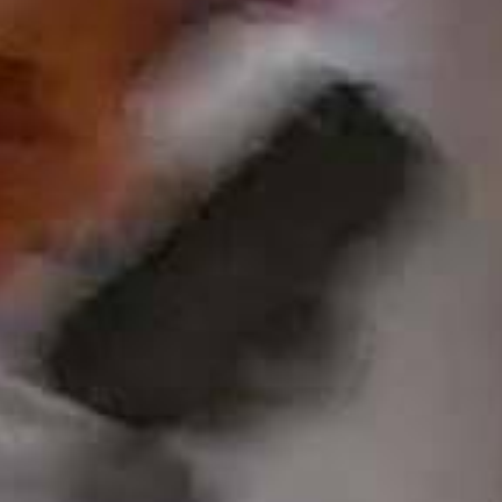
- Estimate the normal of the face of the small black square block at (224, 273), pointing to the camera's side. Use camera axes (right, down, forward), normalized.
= (0.56, 0.66, -0.49)
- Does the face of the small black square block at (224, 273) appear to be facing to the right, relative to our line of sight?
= Yes.
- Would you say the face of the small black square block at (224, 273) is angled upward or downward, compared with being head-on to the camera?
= Downward.
